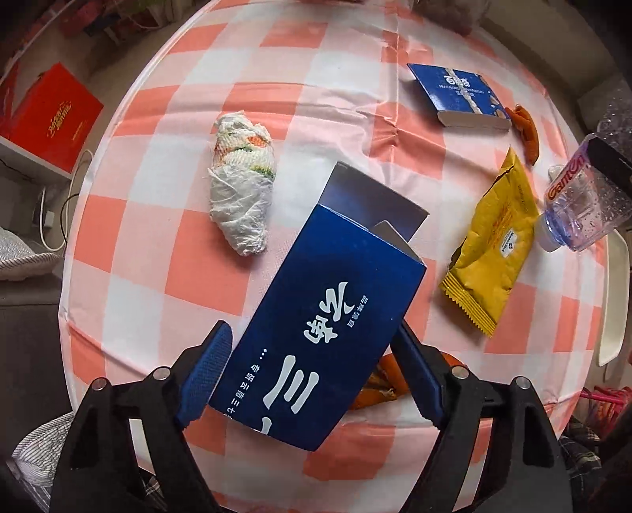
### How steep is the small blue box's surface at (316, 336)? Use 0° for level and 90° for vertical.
0 deg.

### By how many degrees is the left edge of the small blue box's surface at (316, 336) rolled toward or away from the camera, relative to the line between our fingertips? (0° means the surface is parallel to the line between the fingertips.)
1 deg away from the camera.

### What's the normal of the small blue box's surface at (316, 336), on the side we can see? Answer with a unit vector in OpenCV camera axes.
(0.02, -0.11, -0.99)

